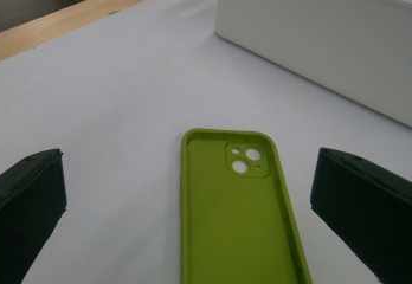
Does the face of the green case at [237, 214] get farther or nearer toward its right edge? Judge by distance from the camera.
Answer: Farther
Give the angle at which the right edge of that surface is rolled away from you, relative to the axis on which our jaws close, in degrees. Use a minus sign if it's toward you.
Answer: 2
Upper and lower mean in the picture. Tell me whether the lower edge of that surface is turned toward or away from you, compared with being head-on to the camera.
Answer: Toward
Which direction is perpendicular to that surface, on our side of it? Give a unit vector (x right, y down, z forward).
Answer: (0.16, -0.60, -0.78)
